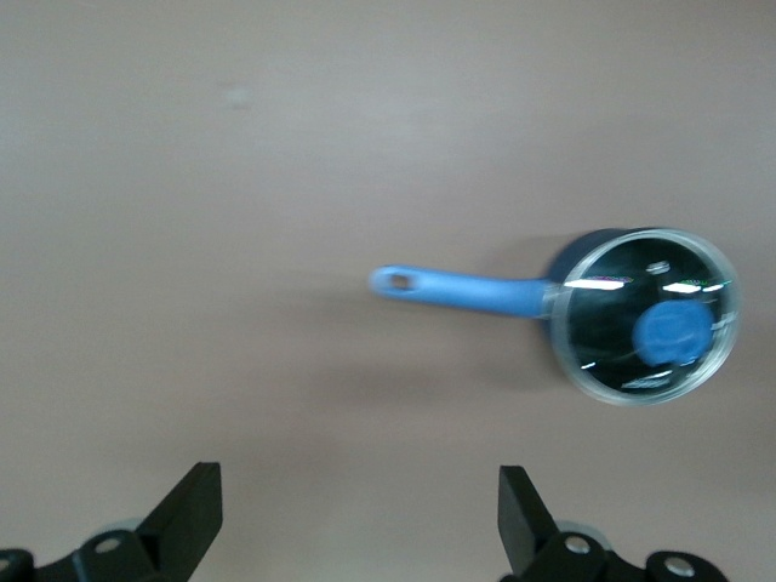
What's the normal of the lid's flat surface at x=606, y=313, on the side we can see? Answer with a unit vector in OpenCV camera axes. (-0.06, 0.16, -0.99)
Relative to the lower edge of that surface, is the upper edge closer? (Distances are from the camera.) Yes.
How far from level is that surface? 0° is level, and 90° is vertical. 4°.
